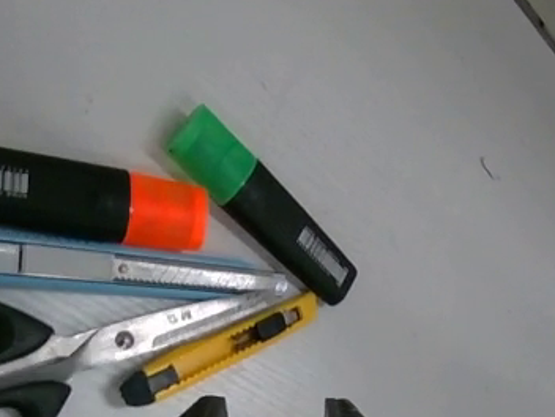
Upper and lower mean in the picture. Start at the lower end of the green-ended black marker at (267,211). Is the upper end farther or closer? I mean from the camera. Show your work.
Ends: upper (181,123); lower (347,293)
Axis, lower to upper (right, down, forward): [-0.66, -0.67, -0.35]
Result: closer
